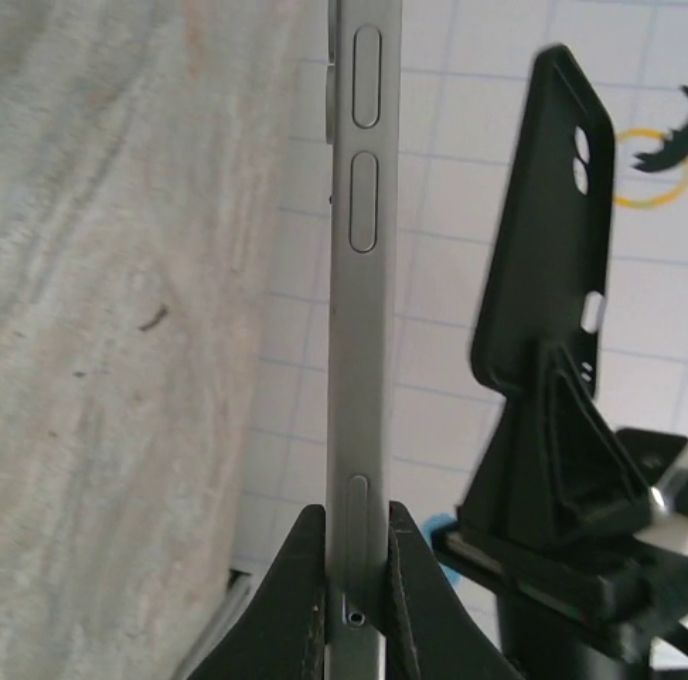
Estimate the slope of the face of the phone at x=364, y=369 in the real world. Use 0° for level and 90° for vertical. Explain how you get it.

Normal (right, down, forward): x=0.00, y=0.06, z=-1.00
Up: x=0.97, y=0.17, z=-0.15
Result: 81 degrees

